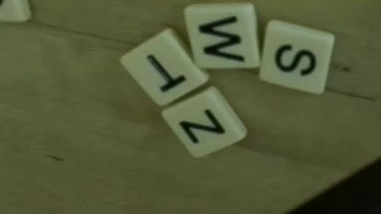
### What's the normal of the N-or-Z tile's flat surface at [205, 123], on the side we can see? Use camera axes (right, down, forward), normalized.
(-0.37, 0.51, -0.77)

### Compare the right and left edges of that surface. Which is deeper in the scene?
left

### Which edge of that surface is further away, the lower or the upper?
lower

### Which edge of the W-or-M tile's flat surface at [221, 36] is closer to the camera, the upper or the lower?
upper

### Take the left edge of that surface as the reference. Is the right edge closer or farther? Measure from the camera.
closer

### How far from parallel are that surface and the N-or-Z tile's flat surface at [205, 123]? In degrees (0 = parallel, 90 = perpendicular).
2 degrees

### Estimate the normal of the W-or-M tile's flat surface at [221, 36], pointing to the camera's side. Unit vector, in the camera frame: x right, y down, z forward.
(-0.35, 0.50, -0.79)

